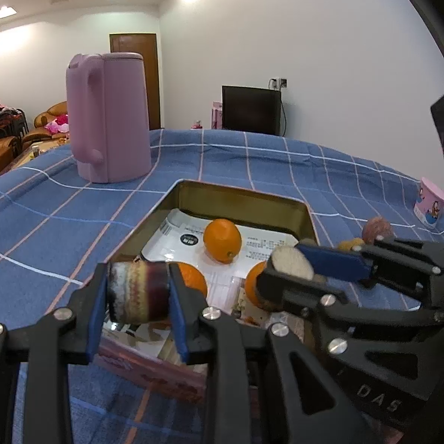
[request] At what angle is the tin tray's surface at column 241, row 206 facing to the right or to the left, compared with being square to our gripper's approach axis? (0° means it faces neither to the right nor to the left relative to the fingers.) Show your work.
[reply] Normal (right, down, forward): (-0.20, 0.54, -0.82)
Fingers: (-0.36, -0.30, 0.88)
Result: 31 degrees to the left
